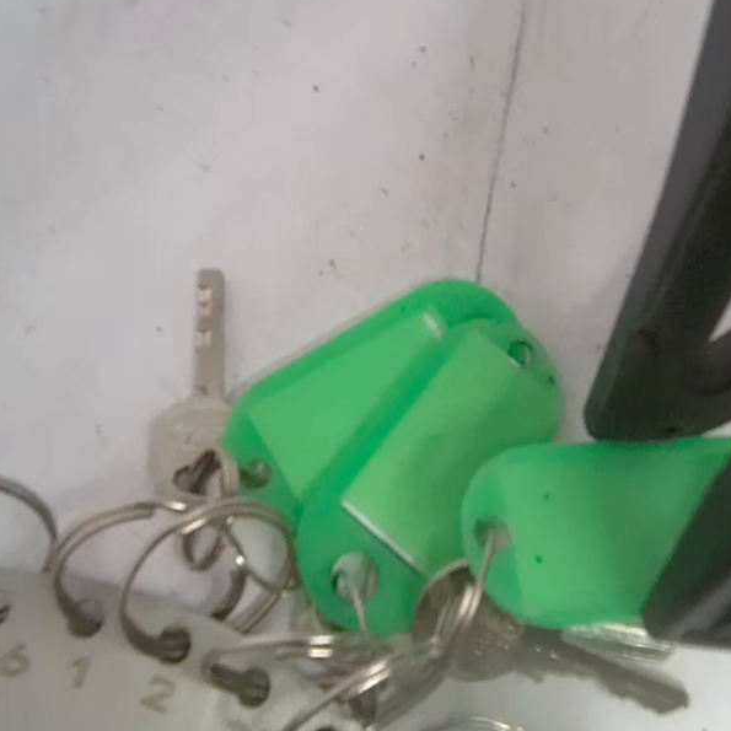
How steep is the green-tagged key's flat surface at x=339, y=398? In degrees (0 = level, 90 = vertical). 4°
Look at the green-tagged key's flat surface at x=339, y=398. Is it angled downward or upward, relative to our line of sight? Upward
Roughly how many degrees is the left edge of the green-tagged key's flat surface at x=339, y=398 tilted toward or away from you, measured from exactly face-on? 4° away from me
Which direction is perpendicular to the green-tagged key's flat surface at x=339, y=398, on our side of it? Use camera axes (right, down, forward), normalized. (-0.03, -0.41, -0.91)
